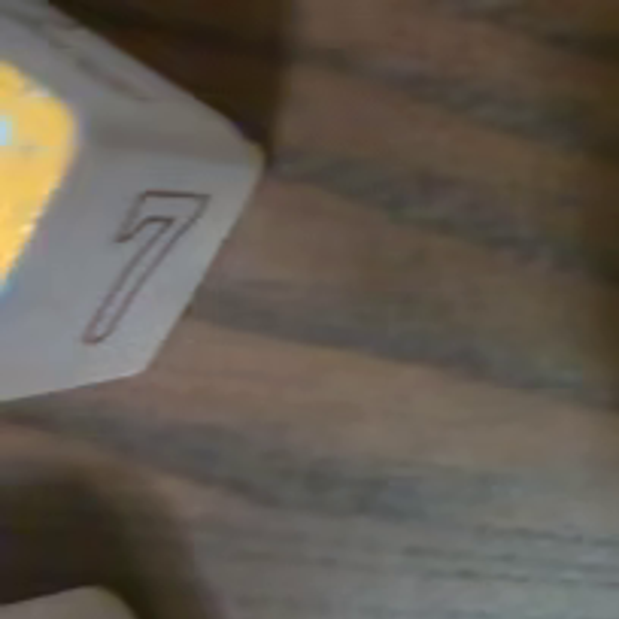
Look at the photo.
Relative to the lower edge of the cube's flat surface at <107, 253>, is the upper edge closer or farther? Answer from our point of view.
closer
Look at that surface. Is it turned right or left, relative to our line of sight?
right
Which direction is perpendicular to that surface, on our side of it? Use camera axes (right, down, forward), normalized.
x=0.80, y=0.53, z=-0.26
